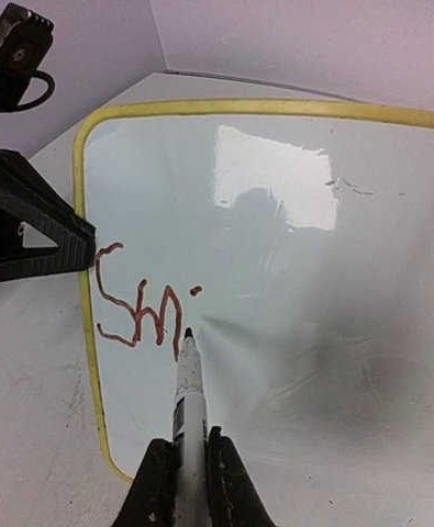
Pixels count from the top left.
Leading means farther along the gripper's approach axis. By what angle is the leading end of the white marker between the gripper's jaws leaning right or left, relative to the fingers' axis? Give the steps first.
Ends: upper x=189, y=328; lower x=191, y=526
Axis, lower to upper (right, down, forward): [-0.07, -0.29, 0.95]
Fingers: [-0.07, -0.44, 0.90]
Result: 0 degrees
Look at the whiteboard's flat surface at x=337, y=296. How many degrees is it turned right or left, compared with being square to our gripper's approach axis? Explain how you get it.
Normal (right, down, forward): [-0.35, 0.27, -0.90]
Fingers: [-0.07, -0.44, 0.90]
Result: 25 degrees left
